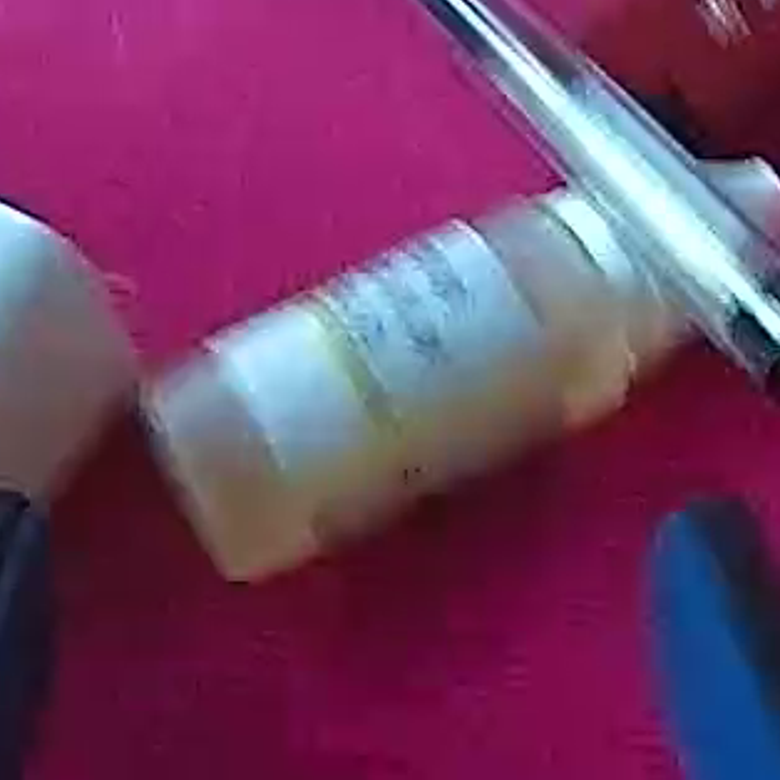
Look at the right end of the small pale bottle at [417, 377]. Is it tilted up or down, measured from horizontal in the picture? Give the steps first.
Ends: right [655, 253]; left [177, 496]
Result: Up
